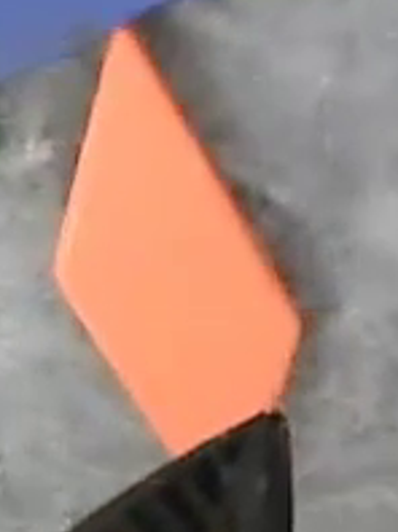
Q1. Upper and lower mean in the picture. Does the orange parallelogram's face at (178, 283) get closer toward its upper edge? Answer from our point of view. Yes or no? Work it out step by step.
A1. Normal (right, down, forward): [-0.01, 0.28, -0.96]
Result: Yes

